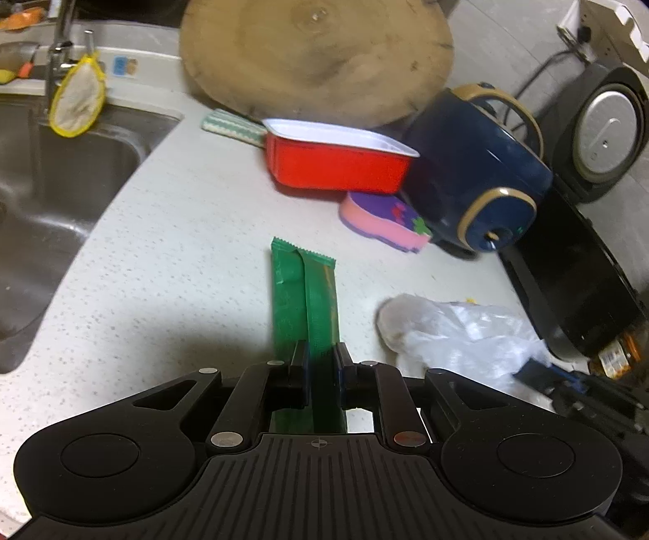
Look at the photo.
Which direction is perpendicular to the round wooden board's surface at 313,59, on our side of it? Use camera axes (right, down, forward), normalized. x=0.02, y=0.50, z=-0.87
